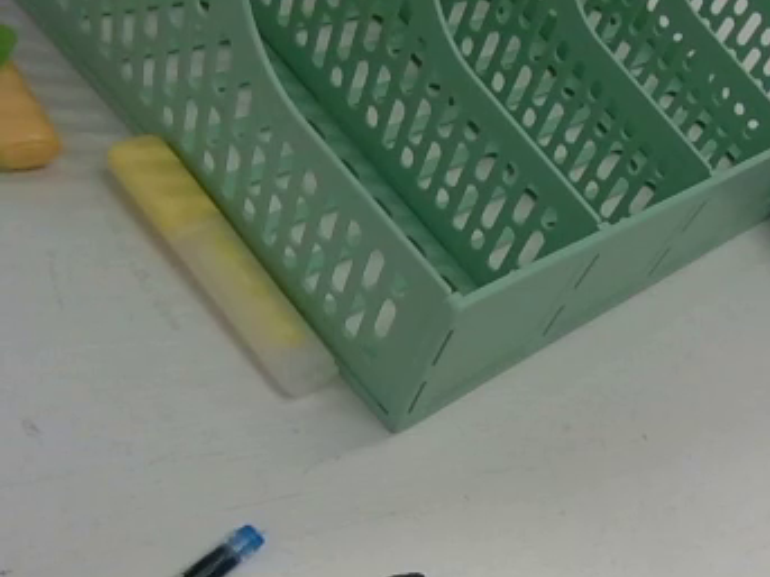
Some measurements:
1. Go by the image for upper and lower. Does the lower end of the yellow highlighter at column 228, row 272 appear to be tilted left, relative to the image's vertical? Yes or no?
No.
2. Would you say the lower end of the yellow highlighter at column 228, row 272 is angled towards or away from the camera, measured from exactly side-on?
Towards the camera.
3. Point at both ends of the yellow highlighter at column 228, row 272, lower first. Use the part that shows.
column 316, row 388 and column 126, row 140
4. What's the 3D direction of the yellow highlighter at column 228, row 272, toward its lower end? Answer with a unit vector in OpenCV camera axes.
[0.56, 0.78, -0.30]
